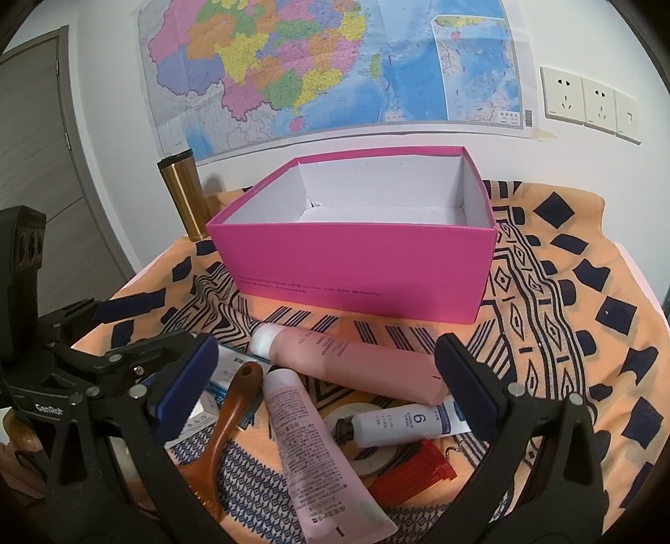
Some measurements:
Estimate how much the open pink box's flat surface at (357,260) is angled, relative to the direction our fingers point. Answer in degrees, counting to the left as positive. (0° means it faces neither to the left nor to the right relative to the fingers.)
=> 24
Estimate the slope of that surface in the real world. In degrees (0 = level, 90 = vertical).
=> 88°
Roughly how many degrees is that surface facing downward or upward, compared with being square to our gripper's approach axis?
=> down by 27°
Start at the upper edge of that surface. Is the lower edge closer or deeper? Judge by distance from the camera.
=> deeper
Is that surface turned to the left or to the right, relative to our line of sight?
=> left
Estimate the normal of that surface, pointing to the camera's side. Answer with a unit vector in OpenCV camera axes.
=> (-0.34, 0.64, -0.69)
